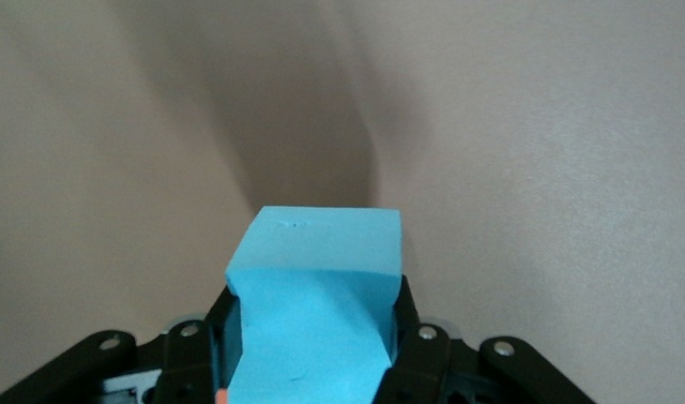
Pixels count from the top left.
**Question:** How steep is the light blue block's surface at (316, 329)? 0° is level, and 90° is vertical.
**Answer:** 12 deg

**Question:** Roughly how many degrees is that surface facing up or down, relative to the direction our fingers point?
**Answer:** 8 deg down

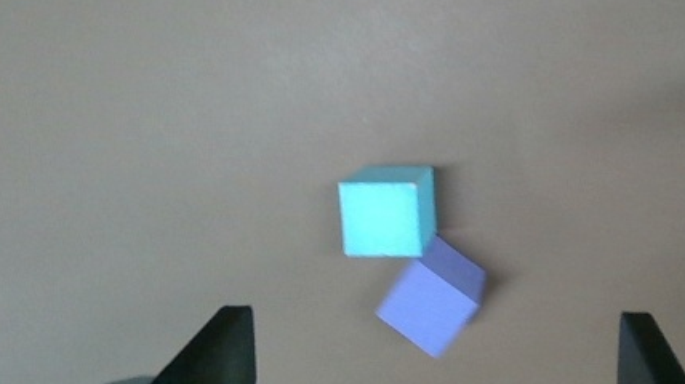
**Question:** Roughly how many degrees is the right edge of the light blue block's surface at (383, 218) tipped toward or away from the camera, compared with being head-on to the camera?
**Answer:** 16 deg toward the camera

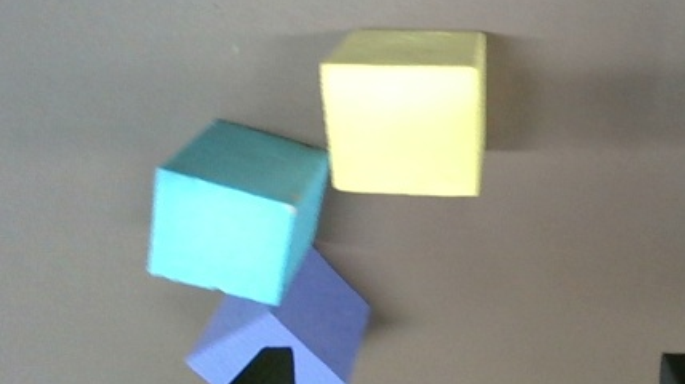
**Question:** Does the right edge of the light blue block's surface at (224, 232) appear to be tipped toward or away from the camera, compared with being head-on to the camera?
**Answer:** toward the camera

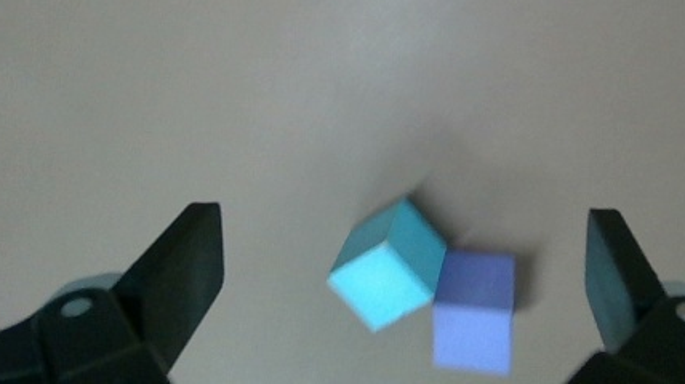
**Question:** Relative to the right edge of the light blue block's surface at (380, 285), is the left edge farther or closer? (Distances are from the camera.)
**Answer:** farther

